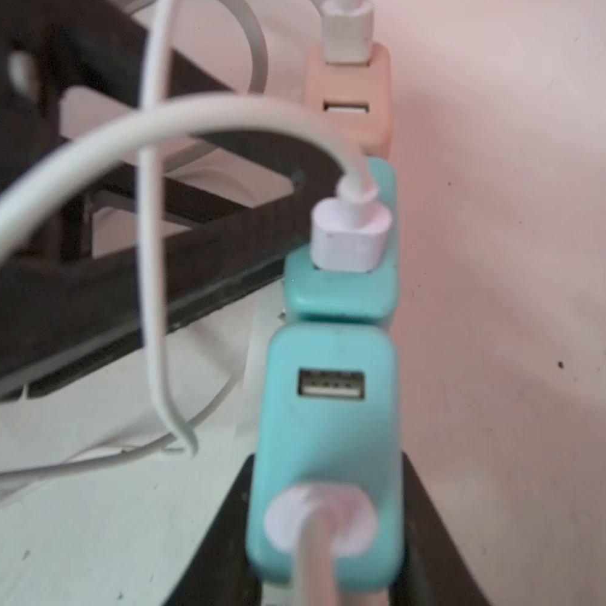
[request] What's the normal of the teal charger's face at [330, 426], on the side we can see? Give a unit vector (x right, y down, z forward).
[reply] x=-0.07, y=-0.33, z=-0.94
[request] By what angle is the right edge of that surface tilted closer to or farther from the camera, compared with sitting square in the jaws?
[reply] closer to the camera by 1 deg
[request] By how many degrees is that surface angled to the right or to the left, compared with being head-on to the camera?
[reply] to the left by 1 deg
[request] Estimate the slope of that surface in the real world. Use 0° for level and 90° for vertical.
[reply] 6 deg
